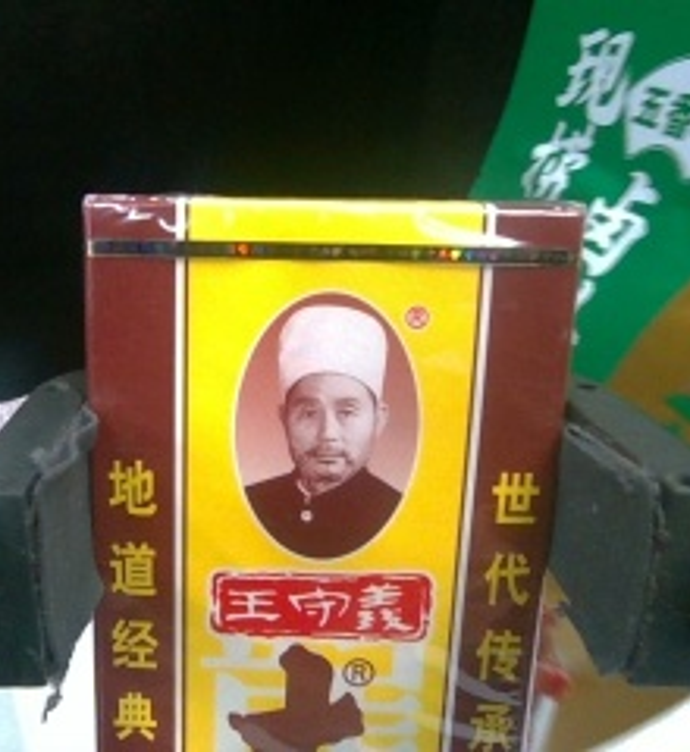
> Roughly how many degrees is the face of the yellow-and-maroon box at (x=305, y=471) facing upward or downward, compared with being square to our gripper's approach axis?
Upward by 7 degrees.
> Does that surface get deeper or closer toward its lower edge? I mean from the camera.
Deeper.
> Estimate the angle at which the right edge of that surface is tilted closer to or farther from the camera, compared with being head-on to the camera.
Farther from the camera by 3 degrees.
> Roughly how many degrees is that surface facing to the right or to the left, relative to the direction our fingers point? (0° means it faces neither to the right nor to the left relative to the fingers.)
To the left by 2 degrees.
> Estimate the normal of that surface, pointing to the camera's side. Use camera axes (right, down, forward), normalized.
[0.10, 0.19, -0.98]
